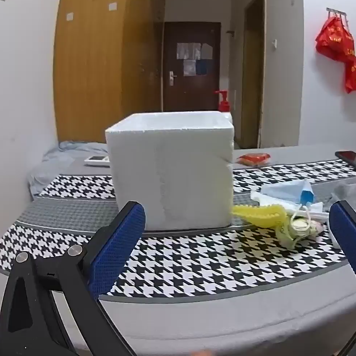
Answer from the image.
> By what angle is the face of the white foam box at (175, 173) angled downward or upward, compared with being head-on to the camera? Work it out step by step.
Normal (right, down, forward): [-0.03, 0.42, -0.91]
Result: 23° down
